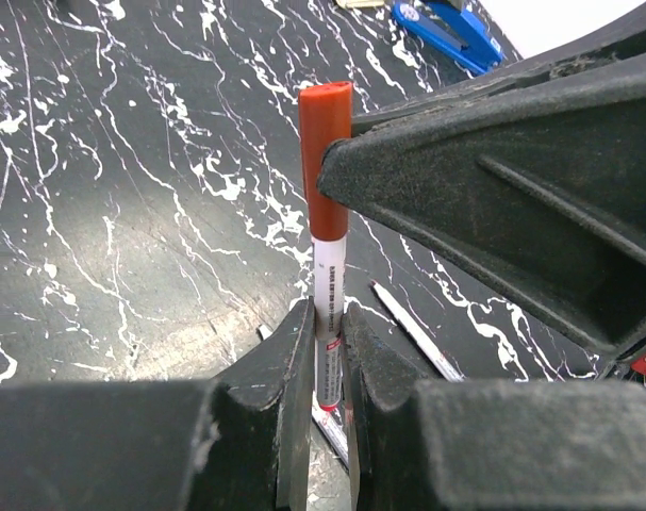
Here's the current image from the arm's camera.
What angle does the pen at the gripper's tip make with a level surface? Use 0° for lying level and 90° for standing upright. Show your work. Ends: upper (x=317, y=82); lower (x=332, y=410)
Axis, lower to upper (right, down, forward): [-0.04, -0.74, -0.67]
Up: [0.38, -0.39, -0.84]
Result: 57°
